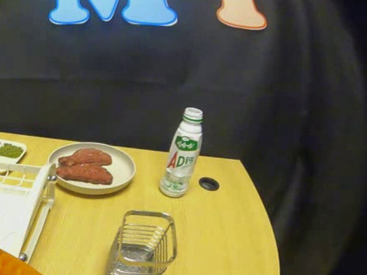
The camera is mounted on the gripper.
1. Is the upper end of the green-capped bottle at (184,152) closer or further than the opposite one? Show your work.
Ends: upper (194,108); lower (170,196)
Axis, lower to upper (right, down, forward): [0.21, -0.92, -0.32]
Result: Closer.
